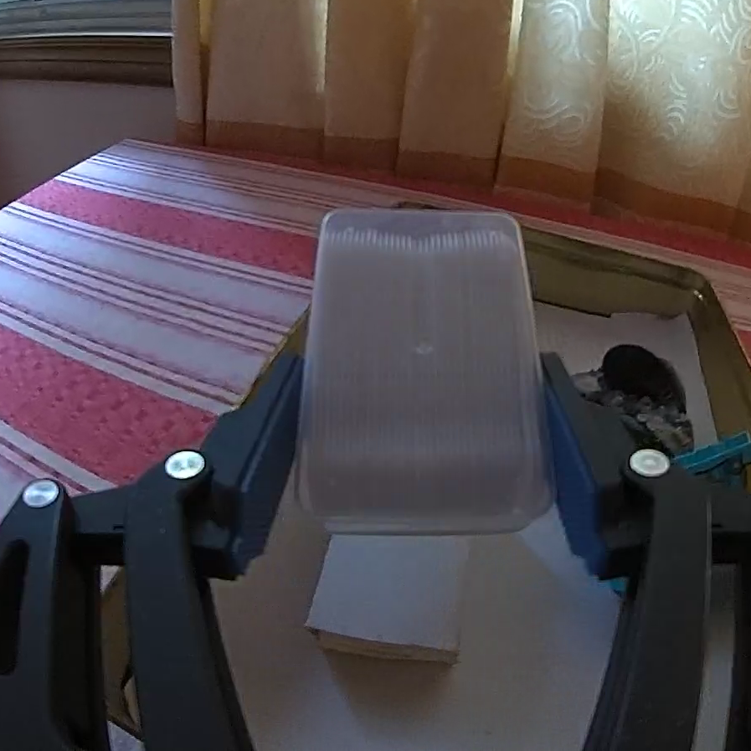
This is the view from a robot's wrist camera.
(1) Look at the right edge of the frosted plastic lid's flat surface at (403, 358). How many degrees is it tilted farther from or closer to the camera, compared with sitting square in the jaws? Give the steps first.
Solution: Normal (right, down, forward): (-0.01, -0.35, -0.94)
Line between the fingertips: (1.00, 0.01, -0.06)
Result: Farther by 2 degrees
